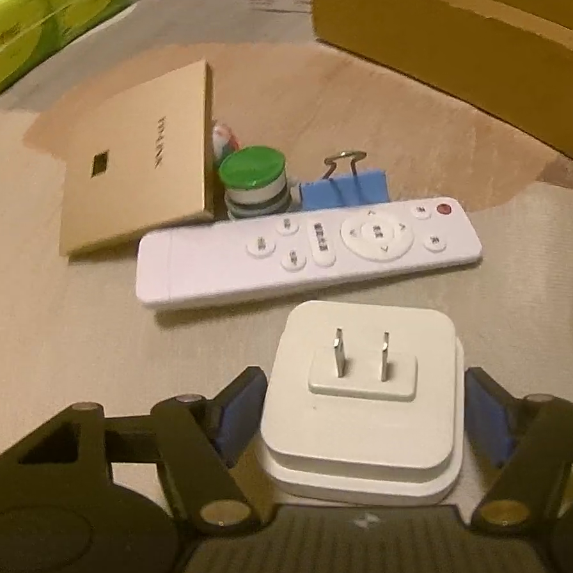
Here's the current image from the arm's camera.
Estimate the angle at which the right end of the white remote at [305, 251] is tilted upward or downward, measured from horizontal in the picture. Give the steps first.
Ends: right [478, 227]; left [134, 277]
Result: up by 8°

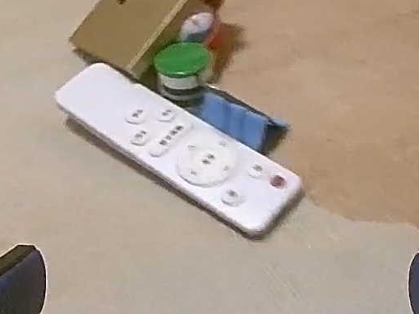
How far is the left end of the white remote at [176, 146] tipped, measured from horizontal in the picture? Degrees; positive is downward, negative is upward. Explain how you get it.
Ends: left [69, 74]; right [286, 216]
Result: -33

